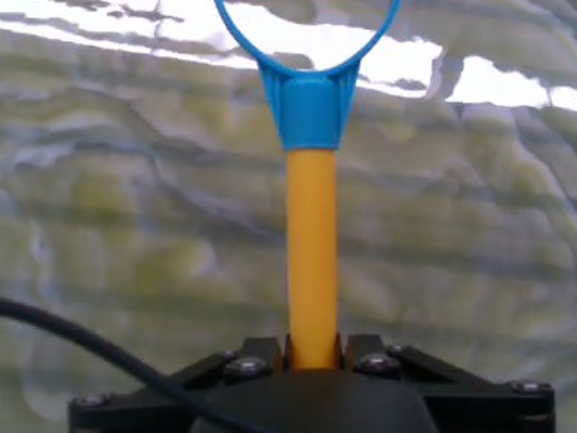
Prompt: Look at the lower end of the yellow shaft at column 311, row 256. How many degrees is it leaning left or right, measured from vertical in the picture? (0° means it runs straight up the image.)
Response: right by 1 deg

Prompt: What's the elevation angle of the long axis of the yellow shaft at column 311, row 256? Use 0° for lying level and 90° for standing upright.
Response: 15 deg

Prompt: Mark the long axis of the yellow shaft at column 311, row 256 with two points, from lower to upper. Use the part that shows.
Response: column 313, row 367 and column 310, row 150

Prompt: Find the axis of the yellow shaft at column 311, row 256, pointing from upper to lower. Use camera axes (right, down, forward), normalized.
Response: (0.01, 1.00, -0.01)

